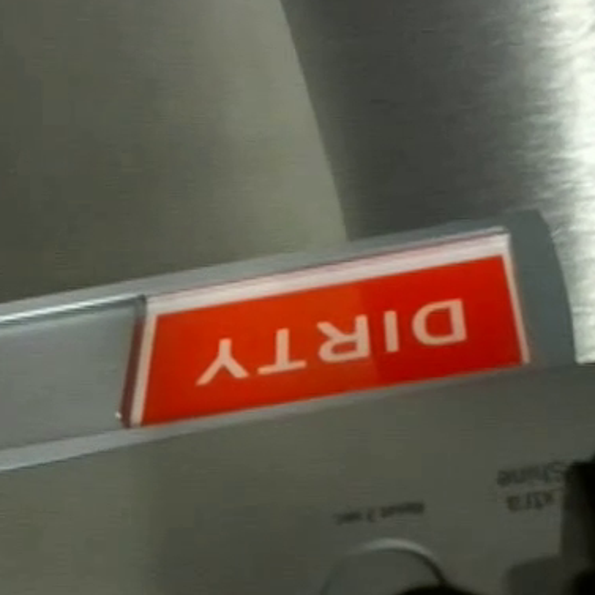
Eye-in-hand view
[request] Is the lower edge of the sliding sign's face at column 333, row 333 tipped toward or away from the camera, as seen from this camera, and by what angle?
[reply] Toward by 49 degrees.
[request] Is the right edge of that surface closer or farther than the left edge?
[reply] Closer.
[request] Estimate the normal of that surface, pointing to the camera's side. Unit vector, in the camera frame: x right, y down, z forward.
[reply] (-0.20, -0.76, -0.62)
